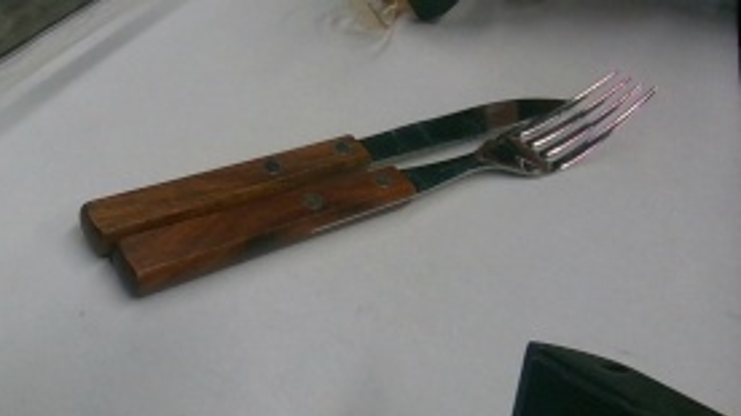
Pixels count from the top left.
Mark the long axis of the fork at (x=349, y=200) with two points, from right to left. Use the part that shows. (x=658, y=110) and (x=116, y=268)
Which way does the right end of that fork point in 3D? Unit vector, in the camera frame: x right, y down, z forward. x=0.73, y=-0.21, z=0.66
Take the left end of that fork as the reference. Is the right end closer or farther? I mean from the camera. Farther
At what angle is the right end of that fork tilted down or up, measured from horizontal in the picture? Up by 16 degrees
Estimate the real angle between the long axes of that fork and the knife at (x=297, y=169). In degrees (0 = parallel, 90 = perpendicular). 1 degree
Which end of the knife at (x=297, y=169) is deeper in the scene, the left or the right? Right
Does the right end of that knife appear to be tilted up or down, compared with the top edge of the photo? Up
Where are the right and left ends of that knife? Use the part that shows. (x=559, y=101) and (x=81, y=225)
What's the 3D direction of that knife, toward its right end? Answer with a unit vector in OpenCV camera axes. x=0.71, y=-0.21, z=0.67
